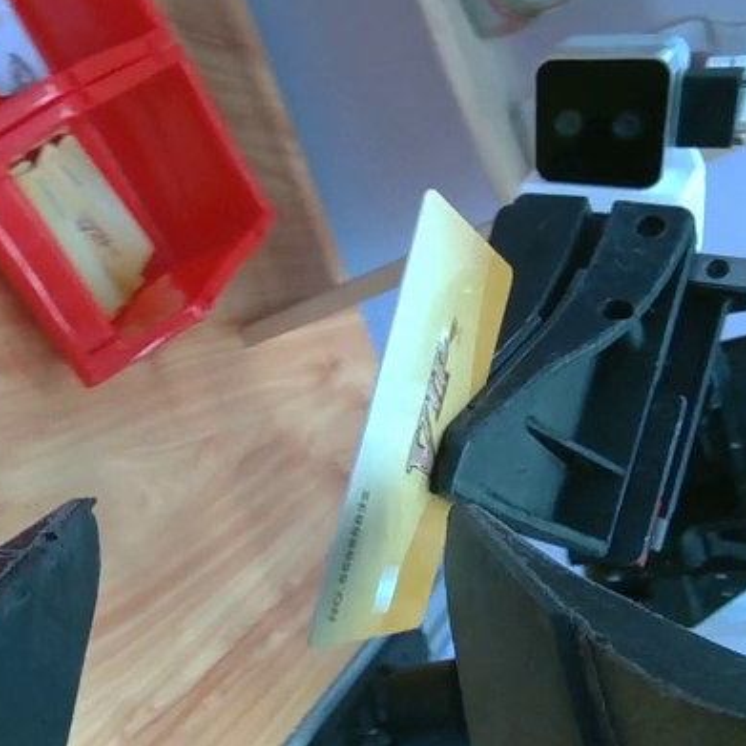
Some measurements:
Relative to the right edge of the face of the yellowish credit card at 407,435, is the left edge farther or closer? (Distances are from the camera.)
Closer.
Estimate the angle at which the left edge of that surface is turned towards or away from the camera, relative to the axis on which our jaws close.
53 degrees towards.
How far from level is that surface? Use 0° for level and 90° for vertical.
28 degrees.
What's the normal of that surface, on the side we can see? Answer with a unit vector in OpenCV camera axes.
x=0.86, y=0.17, z=-0.47
